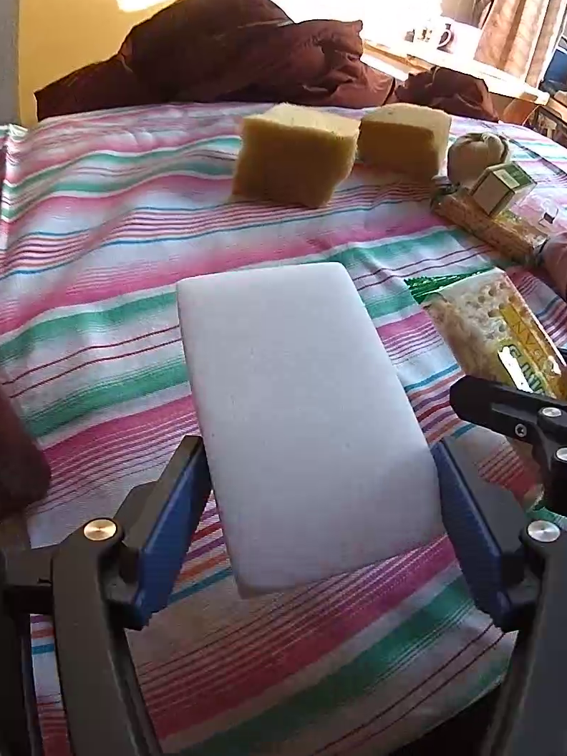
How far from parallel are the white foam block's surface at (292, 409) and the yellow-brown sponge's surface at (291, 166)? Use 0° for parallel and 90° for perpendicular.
74 degrees
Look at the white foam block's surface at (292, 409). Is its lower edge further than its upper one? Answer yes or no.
no
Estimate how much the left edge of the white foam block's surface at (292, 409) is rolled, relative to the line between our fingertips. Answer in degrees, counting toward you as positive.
8
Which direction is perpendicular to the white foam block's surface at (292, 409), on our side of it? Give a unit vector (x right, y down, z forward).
(0.08, -0.50, -0.86)
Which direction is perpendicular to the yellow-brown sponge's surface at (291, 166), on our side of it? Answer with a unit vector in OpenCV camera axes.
(-0.05, 0.69, -0.72)
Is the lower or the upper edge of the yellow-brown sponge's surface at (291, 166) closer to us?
upper
